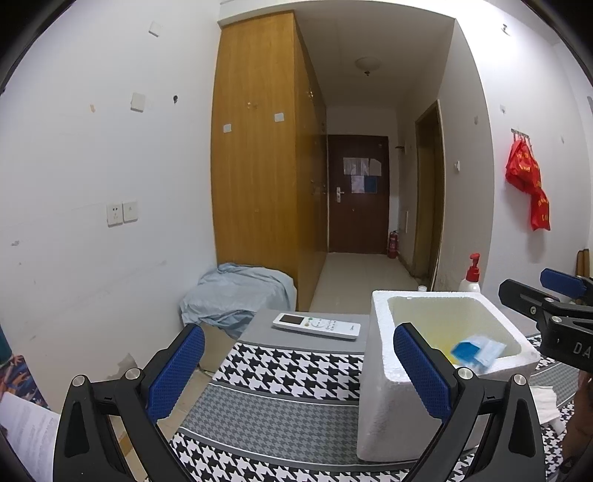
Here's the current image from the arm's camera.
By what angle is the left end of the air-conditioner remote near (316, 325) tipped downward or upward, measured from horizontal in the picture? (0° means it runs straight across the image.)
10° up.
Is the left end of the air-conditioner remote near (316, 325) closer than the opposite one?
No.
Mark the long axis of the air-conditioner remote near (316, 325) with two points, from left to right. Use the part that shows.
(273, 317) and (359, 332)
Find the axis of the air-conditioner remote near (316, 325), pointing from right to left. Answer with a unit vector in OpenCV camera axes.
(-0.94, -0.07, 0.33)
